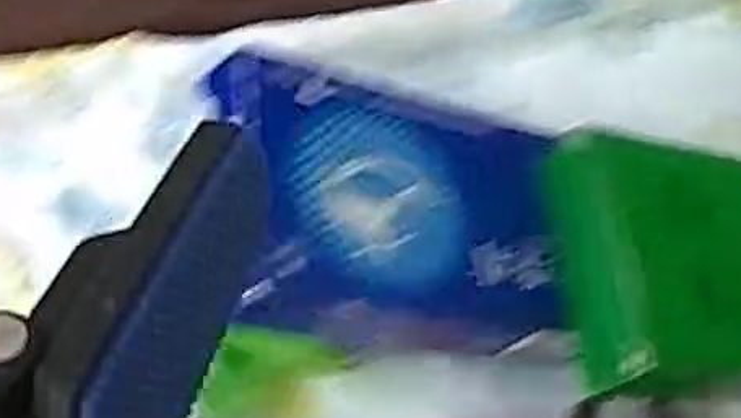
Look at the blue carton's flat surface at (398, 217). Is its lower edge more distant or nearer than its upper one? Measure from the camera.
Nearer
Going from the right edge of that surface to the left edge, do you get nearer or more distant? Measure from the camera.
Nearer
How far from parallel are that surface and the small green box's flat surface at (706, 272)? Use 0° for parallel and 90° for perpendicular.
4°
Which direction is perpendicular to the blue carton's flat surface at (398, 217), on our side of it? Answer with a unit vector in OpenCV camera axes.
[0.53, -0.44, -0.73]
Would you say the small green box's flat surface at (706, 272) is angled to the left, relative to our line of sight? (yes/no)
No
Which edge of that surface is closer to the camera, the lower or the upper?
Lower
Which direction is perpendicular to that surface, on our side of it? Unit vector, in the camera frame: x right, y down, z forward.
[0.47, -0.44, -0.76]
